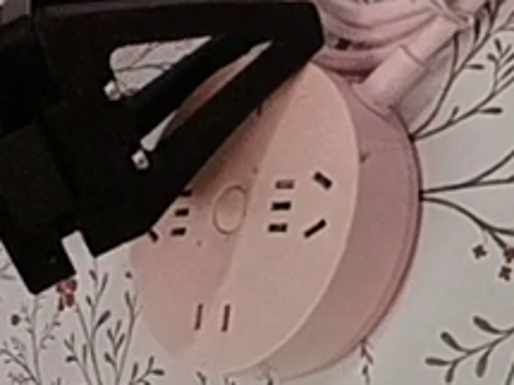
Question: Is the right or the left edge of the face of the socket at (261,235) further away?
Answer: Left

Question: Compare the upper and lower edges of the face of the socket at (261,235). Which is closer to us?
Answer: Lower

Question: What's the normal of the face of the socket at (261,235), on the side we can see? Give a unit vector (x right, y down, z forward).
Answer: (-0.71, -0.20, -0.67)

